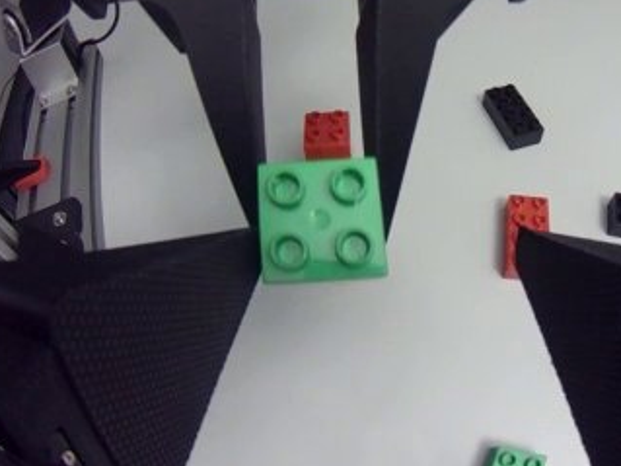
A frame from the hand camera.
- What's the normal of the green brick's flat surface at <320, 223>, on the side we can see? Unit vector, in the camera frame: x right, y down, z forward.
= x=-0.04, y=-0.04, z=-1.00
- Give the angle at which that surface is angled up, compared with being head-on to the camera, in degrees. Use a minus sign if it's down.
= 4
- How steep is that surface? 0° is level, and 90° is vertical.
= 29°
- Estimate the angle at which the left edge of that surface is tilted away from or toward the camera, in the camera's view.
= away by 1°
